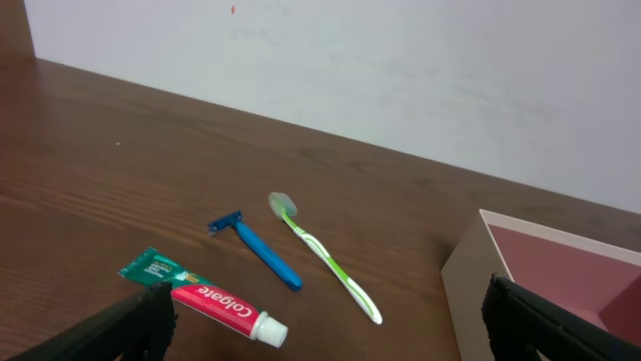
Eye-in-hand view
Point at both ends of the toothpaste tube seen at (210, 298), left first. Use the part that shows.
(132, 254) and (284, 339)
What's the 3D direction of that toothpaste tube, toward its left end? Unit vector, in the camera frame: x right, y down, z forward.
x=-0.89, y=-0.34, z=0.30
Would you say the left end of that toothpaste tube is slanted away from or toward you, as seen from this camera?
Away
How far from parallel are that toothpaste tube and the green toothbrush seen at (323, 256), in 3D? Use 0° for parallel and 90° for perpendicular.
26 degrees
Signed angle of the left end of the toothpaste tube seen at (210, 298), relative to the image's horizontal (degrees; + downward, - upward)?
-29
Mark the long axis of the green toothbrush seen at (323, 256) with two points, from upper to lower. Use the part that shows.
(269, 195) and (383, 321)
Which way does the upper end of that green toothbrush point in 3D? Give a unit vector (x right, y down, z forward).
x=-0.60, y=-0.54, z=0.59
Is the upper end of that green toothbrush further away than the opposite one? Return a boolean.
True
